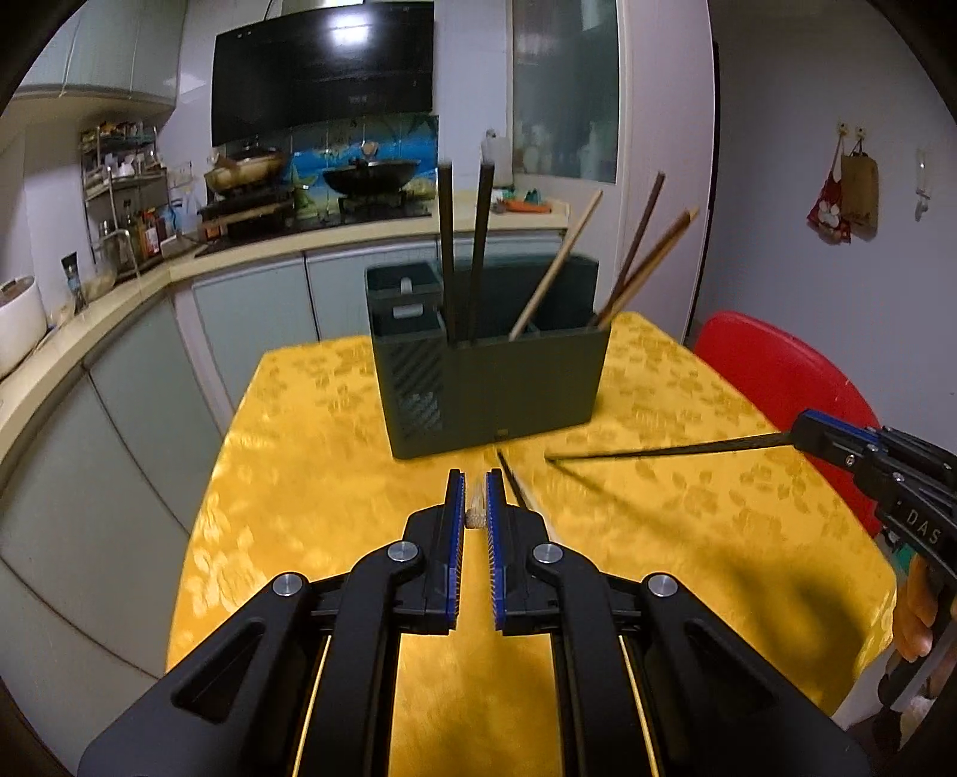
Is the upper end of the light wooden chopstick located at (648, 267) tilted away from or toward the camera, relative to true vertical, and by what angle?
Away by 21 degrees
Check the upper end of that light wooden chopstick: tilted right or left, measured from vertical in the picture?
Right
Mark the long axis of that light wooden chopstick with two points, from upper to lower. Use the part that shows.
(695, 206) and (598, 327)
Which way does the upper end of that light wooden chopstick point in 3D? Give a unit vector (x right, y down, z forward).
[0.57, -0.71, -0.41]
